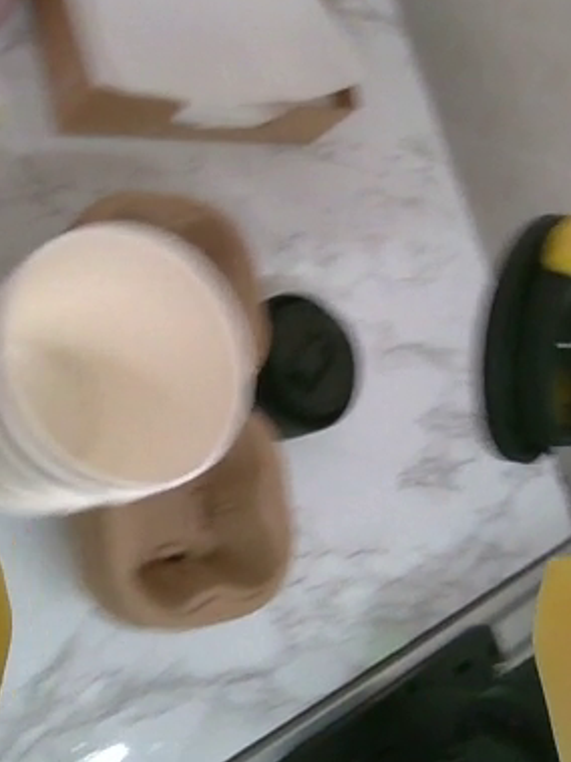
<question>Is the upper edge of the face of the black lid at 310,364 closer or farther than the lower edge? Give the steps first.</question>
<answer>Normal (right, down, forward): [0.58, -0.22, -0.79]
Result: Farther.</answer>
